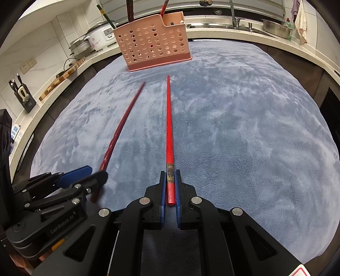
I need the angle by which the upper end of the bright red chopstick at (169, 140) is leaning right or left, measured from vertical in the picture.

Left by 1 deg

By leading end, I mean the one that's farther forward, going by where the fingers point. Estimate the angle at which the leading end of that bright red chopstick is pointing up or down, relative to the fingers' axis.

Up by 37 deg

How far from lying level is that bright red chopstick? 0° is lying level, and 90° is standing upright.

4 deg

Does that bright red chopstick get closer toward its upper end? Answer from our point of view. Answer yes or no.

No

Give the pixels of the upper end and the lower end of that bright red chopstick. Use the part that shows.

(168, 75) and (170, 205)

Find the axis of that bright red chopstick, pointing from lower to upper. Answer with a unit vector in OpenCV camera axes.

(-0.02, -0.76, 0.65)

